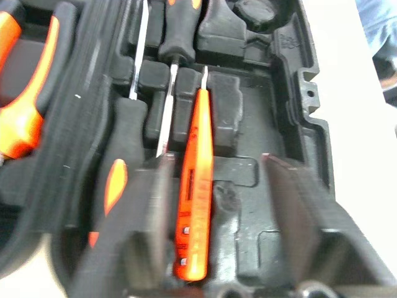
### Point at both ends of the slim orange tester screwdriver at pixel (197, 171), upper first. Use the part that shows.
(204, 67) and (189, 282)

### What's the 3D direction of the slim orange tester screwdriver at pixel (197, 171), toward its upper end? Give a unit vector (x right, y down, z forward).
[0.07, -0.91, 0.41]

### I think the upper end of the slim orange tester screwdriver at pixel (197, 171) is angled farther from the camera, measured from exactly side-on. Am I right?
yes

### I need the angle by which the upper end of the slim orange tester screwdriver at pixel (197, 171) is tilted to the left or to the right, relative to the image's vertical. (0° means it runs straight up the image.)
to the right by 4 degrees

